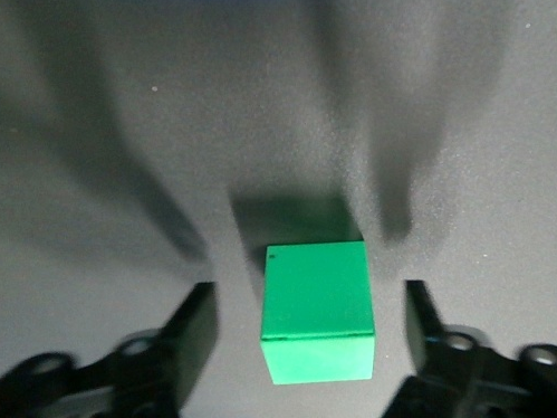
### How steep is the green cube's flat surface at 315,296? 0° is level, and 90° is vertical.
90 degrees.

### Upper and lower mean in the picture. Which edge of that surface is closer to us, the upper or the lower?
The lower edge.

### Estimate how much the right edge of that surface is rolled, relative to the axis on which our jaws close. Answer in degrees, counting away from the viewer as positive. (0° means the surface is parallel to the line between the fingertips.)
-1

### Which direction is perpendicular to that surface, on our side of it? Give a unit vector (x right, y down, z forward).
(-0.13, -0.63, -0.77)

